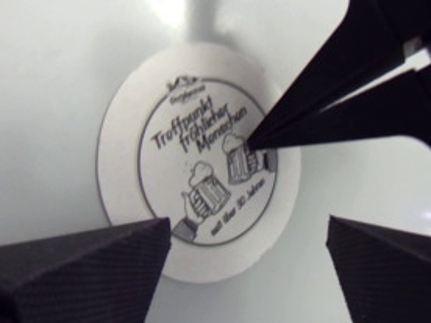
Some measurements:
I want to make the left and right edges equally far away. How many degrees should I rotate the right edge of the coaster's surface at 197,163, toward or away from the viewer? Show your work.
Normal (right, down, forward): (0.55, 0.01, -0.84)
Result: turn it 30 deg toward the viewer
